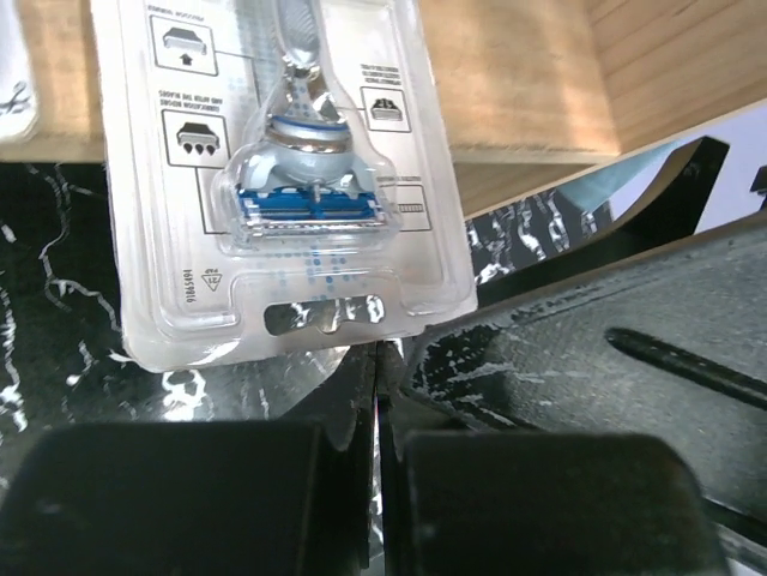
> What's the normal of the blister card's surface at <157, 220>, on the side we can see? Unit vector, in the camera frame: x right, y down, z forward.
x=0.48, y=-0.24, z=-0.84
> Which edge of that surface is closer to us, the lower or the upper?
lower
